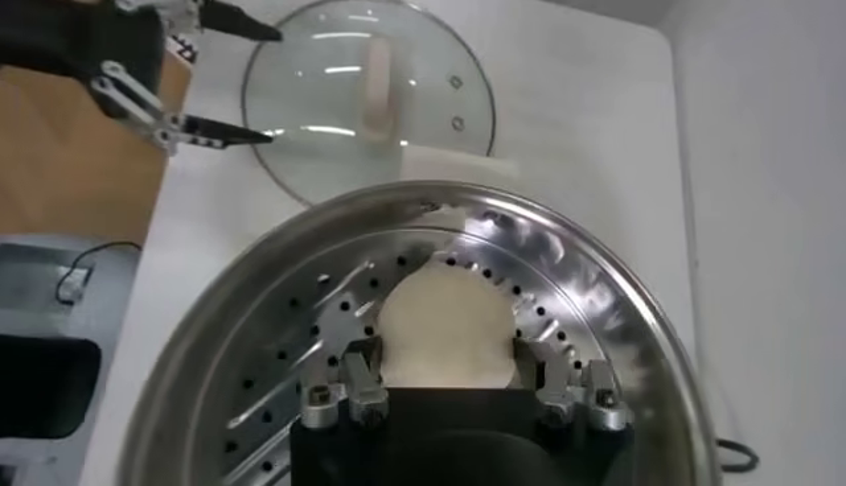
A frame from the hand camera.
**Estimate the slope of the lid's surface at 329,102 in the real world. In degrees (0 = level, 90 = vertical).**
1°

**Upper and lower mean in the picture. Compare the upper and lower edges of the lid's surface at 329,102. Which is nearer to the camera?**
Lower

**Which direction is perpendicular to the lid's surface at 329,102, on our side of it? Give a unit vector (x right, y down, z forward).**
[0.15, -0.24, -0.96]

